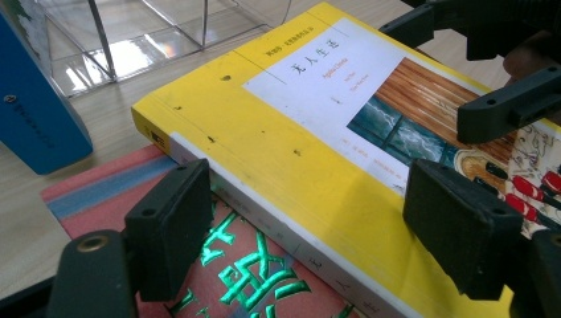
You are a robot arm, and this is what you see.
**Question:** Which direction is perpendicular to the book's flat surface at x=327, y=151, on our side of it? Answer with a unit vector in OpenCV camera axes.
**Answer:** (0.19, -0.58, -0.79)

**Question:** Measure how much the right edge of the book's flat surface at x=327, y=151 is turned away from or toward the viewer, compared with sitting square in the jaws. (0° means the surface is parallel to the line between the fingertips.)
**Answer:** 11° away

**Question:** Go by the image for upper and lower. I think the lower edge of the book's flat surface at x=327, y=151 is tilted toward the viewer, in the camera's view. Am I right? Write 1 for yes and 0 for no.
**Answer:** 1

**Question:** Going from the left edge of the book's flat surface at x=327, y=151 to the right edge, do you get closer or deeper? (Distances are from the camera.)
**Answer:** Deeper

